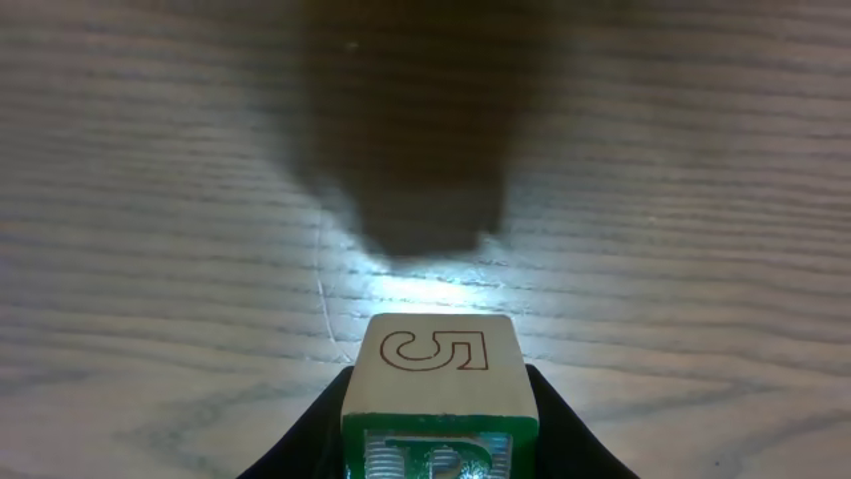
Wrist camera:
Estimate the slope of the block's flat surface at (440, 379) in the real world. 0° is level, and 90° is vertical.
90°.
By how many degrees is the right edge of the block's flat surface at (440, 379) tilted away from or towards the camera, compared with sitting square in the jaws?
Away by 1°.
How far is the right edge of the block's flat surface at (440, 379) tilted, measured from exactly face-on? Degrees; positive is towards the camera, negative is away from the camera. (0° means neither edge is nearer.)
-3
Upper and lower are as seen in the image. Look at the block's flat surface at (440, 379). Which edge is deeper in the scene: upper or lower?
Upper.
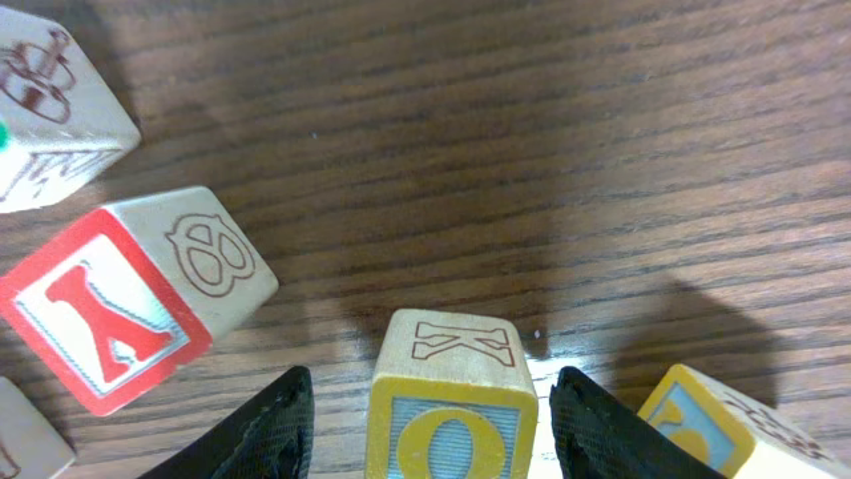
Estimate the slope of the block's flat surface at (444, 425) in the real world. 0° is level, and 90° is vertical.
1°.
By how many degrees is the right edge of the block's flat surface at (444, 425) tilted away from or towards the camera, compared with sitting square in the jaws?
Towards by 2°.
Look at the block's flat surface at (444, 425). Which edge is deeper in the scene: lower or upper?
Lower.
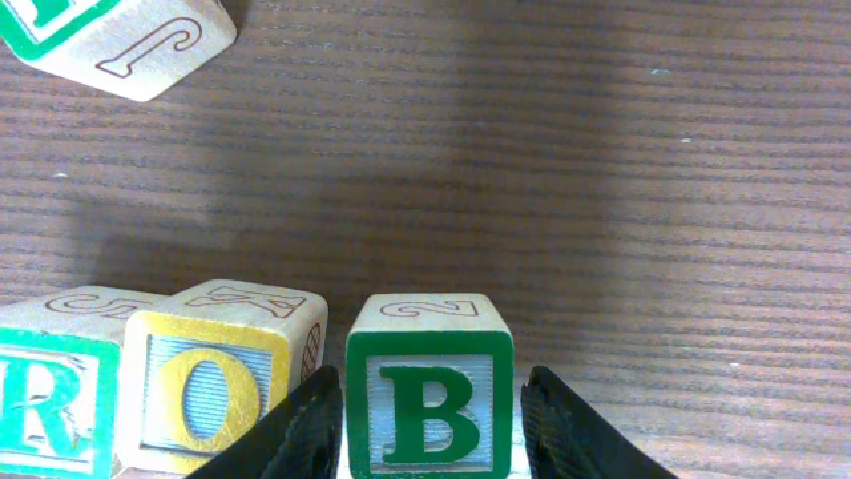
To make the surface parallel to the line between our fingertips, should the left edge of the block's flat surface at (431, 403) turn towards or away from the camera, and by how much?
Turn it away from the camera by 1°.
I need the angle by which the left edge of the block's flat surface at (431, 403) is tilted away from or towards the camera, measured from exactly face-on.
Towards by 2°.
